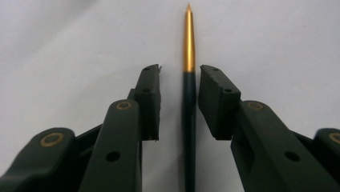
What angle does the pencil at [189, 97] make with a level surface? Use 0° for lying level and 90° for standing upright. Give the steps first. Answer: Ends: lower [189, 191]; upper [189, 4]
Axis, upper to lower (right, down, forward): [0.00, 1.00, 0.02]
Up: [0.05, 0.04, -1.00]
Result: 1 degree.
